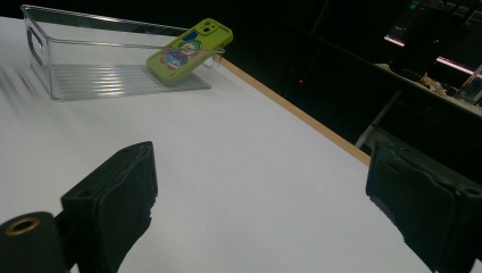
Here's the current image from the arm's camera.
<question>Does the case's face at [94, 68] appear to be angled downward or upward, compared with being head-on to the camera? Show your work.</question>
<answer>Normal (right, down, forward): [0.63, 0.72, -0.30]
Result: downward</answer>
